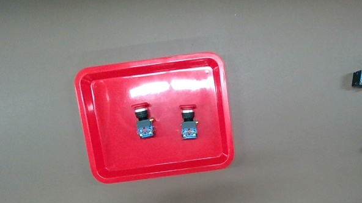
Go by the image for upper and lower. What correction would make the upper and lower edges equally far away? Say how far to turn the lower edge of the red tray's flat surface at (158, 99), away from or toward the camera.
Turn it away from the camera by 3 degrees.
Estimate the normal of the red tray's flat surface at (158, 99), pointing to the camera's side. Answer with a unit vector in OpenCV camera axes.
[-0.05, -0.05, -1.00]
